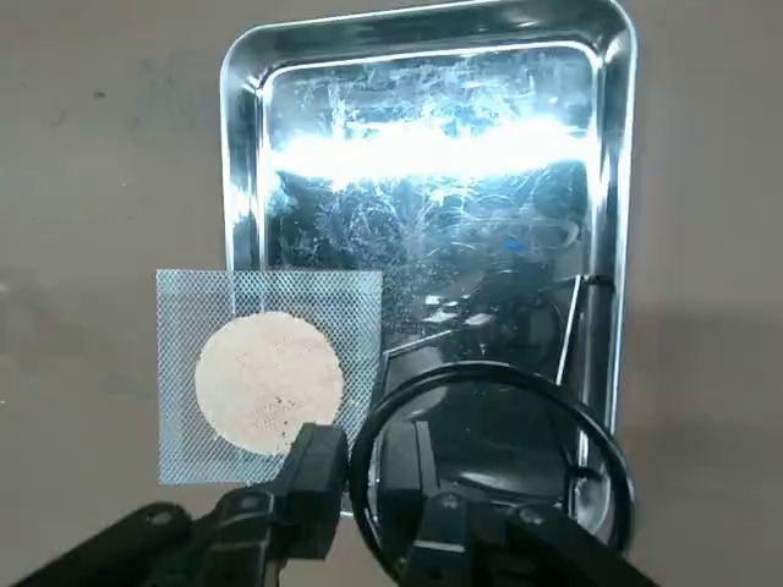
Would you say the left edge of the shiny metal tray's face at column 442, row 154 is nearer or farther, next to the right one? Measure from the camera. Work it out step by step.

Normal (right, down, forward): x=-0.27, y=0.13, z=-0.96
Result: farther

